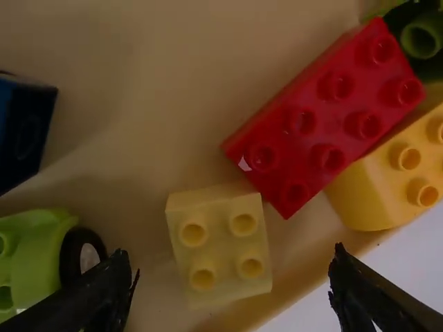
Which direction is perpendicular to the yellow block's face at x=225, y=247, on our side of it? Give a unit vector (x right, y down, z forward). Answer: [0.07, 0.15, -0.99]
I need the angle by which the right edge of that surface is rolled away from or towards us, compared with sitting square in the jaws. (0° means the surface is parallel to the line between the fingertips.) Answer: 5° away.
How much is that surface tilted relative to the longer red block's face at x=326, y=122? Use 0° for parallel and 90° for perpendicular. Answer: 1°.
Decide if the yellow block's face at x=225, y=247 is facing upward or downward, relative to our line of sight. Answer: Down.
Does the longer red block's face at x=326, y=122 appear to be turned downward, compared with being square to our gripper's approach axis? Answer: No.
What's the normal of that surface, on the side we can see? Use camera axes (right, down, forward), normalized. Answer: [0.05, 0.14, -0.99]
